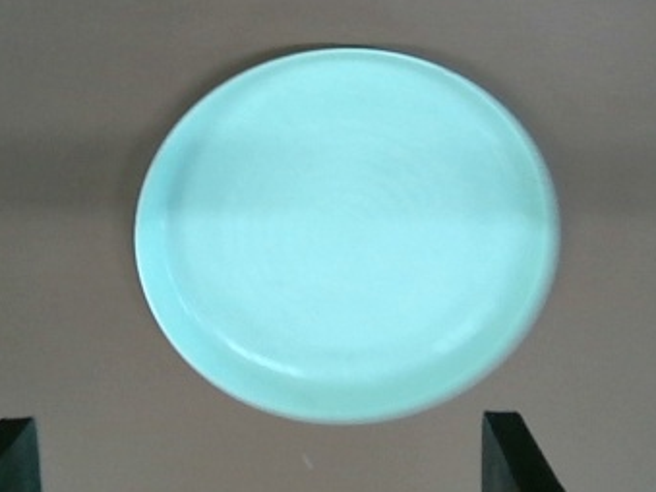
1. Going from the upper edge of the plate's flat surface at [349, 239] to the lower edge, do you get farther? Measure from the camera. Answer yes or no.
Yes.
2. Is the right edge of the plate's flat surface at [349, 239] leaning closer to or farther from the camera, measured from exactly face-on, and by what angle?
Farther from the camera by 4 degrees.
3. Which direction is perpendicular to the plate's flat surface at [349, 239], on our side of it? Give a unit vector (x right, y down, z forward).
x=0.03, y=0.47, z=-0.88
